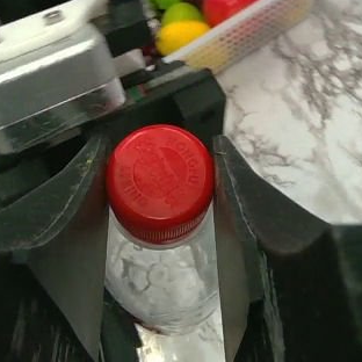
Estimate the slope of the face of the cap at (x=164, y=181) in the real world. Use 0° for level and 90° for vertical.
22 degrees
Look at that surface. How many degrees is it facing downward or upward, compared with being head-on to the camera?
Upward by 19 degrees
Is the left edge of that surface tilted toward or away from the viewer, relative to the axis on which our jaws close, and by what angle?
Toward the viewer by 3 degrees
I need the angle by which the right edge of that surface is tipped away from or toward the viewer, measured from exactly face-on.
Away from the viewer by 1 degree
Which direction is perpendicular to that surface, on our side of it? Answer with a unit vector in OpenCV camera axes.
[0.05, -0.33, -0.94]
